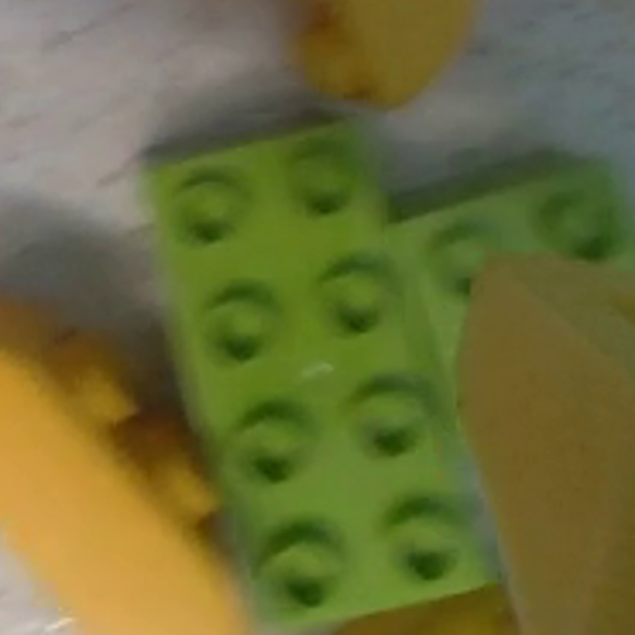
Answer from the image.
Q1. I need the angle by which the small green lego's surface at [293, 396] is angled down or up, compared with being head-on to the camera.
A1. 14 degrees down.

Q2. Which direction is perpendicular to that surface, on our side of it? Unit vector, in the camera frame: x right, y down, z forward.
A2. (0.12, 0.19, -0.97)

